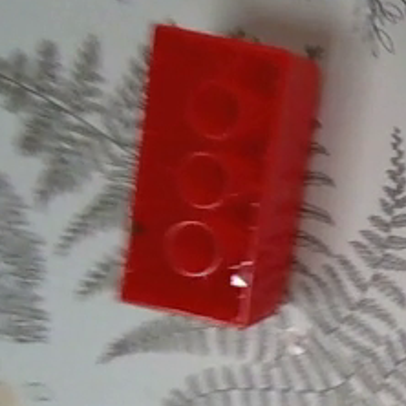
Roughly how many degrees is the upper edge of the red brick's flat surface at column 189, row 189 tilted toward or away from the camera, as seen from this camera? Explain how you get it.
Normal (right, down, forward): (-0.46, 0.04, -0.89)
Result: Toward by 2 deg.
